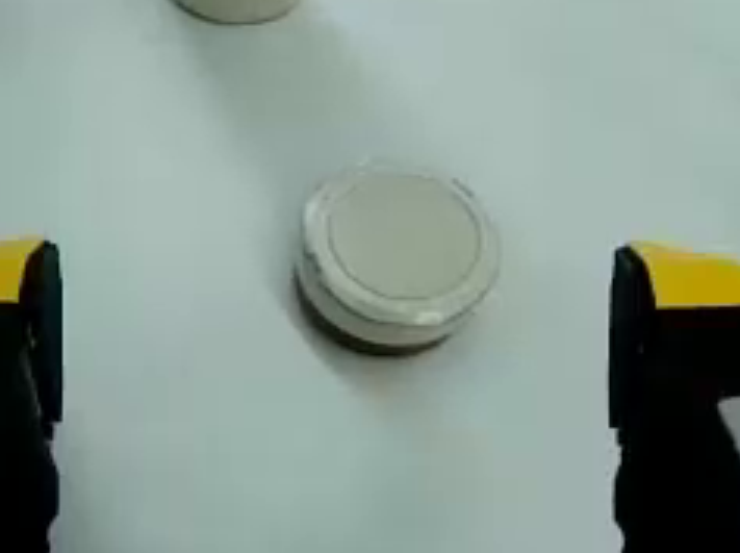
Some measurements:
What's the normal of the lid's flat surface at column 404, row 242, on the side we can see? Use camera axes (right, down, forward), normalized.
(0.18, -0.40, -0.90)
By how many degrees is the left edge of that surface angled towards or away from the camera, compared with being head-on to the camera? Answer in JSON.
{"direction": "towards", "degrees": 14}
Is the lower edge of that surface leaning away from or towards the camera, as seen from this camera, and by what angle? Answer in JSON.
{"direction": "towards", "degrees": 27}
